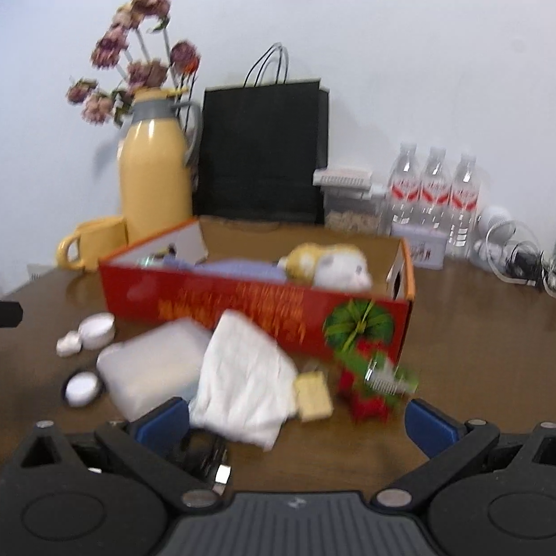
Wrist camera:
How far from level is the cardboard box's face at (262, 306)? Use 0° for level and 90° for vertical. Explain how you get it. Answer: Normal (right, down, forward): [-0.31, 0.36, -0.88]
Up: [0.02, -0.94, -0.35]
Result: 88 degrees
